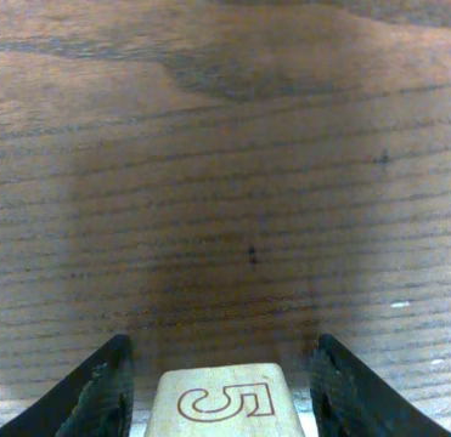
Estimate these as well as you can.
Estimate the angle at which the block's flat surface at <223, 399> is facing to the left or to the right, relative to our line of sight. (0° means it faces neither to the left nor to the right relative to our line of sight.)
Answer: Left by 4°.
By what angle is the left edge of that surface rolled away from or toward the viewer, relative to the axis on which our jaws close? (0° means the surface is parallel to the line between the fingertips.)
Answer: Away by 3°.
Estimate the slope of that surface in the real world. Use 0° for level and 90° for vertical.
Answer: 86°.
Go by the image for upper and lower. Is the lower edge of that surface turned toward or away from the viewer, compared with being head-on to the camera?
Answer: Toward.
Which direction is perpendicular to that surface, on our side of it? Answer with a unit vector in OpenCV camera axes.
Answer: (-0.04, -0.99, -0.16)
